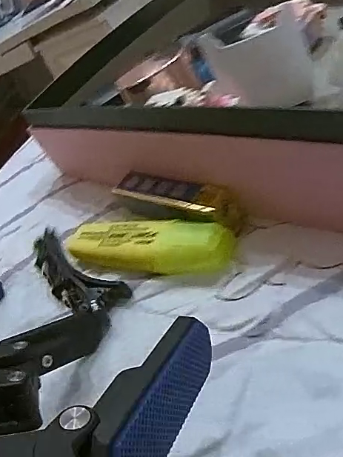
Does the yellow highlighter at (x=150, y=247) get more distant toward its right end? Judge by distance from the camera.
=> No.
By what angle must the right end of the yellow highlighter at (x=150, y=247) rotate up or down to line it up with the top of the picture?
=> Turn it 3° up.
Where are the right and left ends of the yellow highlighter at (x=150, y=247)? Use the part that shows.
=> (x=235, y=250) and (x=66, y=241)
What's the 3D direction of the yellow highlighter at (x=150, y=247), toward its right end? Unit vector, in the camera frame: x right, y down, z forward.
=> [0.76, 0.01, -0.65]
